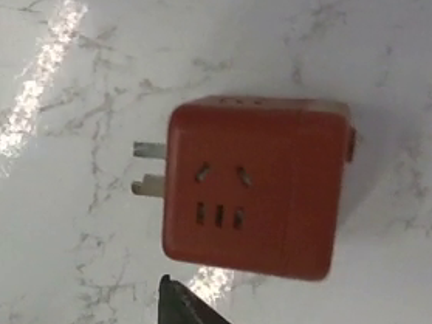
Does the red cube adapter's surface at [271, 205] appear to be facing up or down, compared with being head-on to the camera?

Down

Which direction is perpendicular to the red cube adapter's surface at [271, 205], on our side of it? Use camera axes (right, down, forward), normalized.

(-0.21, 0.20, -0.96)

